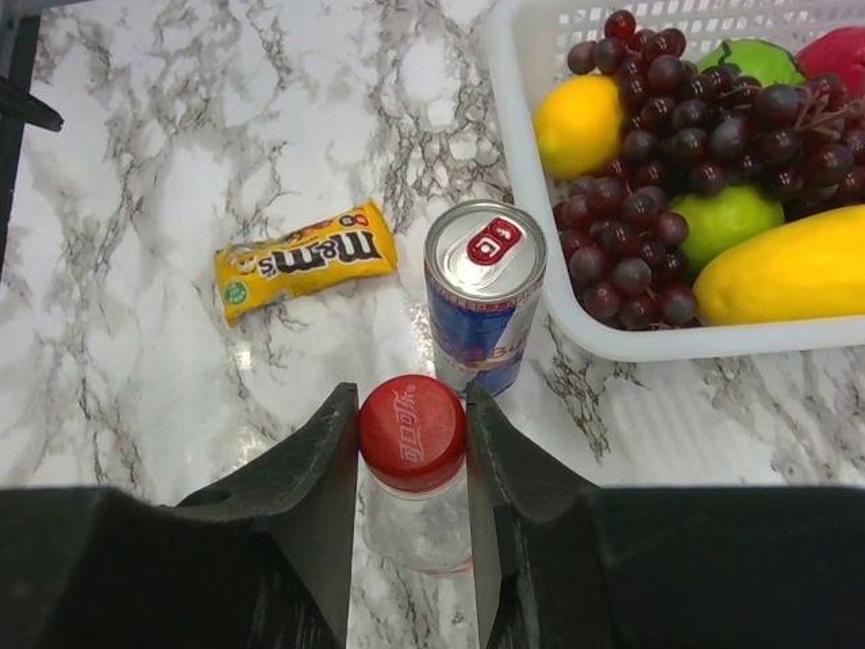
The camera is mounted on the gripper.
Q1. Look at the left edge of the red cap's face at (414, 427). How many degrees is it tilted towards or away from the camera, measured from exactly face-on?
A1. 6 degrees away from the camera

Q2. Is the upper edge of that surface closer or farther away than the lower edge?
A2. farther away

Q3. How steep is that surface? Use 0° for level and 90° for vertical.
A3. 5 degrees

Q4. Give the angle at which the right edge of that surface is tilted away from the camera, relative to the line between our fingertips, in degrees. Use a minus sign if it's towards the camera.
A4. -3

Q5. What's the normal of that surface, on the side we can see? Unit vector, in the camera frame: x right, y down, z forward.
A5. [-0.06, -0.51, -0.86]

